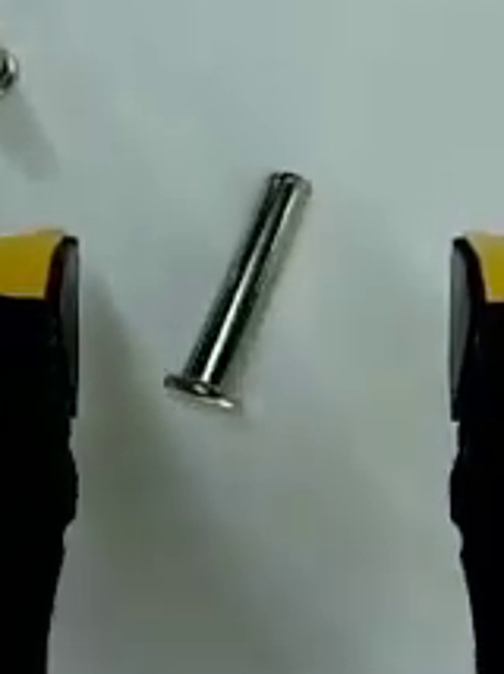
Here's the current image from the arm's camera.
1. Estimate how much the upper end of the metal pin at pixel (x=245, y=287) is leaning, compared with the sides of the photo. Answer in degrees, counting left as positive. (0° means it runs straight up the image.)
-23
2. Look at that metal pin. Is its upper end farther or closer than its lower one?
farther
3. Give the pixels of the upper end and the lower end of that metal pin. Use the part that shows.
(x=291, y=173) and (x=195, y=400)
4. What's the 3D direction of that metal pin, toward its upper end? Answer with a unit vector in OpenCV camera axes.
[0.36, -0.92, 0.14]
